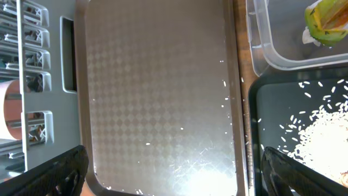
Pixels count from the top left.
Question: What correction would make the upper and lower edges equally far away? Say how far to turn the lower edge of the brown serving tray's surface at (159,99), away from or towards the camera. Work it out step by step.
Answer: Normal (right, down, forward): (-0.39, 0.02, -0.92)
Result: Turn it towards the camera by 1°.

